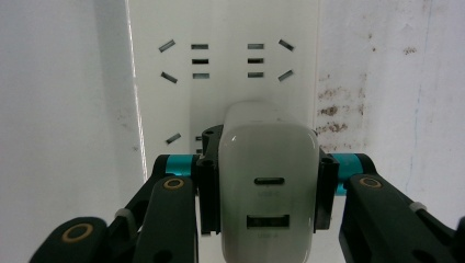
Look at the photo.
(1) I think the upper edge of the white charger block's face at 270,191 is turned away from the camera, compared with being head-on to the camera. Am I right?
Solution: No
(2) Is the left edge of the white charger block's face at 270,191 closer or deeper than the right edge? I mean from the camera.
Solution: Closer
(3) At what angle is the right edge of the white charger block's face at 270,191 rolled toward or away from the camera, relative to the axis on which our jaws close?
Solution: Away by 4 deg
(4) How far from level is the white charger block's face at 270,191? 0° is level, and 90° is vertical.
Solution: 2 deg
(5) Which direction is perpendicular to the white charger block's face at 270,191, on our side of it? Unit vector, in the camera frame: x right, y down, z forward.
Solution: [0.08, 0.24, -0.97]
